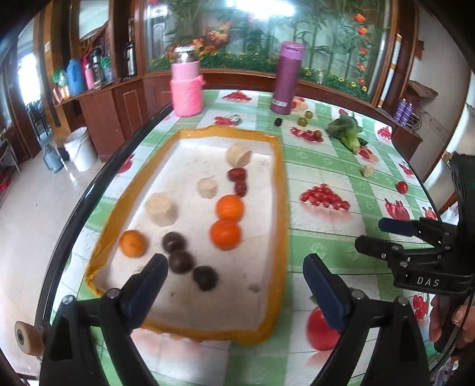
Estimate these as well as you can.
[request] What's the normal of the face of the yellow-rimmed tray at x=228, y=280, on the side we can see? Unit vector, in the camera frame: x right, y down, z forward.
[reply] x=0.07, y=-0.68, z=-0.73
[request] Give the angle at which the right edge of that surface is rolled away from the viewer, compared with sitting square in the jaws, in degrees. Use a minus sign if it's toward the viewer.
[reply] 3
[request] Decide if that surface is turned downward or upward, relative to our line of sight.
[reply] upward
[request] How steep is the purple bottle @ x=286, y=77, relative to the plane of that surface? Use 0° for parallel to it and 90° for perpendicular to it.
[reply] 88 degrees
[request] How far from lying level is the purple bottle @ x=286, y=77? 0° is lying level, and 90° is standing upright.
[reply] 89 degrees
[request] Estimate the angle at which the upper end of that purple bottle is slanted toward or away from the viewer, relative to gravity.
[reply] 0 degrees
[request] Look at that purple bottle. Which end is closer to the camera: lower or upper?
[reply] the upper end
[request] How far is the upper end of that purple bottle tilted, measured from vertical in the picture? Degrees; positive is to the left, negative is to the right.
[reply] -12
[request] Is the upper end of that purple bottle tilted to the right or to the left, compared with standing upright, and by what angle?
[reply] 1 degree to the right
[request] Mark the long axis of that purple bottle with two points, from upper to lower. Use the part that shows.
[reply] x=294, y=42 and x=278, y=113
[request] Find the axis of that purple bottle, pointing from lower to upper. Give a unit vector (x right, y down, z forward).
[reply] x=0.10, y=-0.67, z=-0.74
